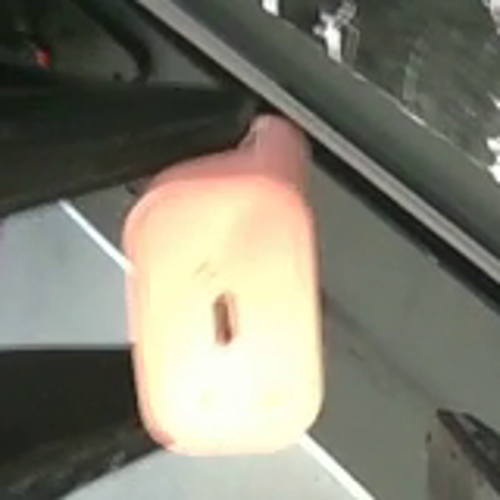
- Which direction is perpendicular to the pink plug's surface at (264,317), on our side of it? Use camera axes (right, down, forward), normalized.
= (-0.06, 0.27, -0.96)
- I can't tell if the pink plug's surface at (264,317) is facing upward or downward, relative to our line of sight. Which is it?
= down
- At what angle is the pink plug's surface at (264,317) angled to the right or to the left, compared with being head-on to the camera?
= left by 3°
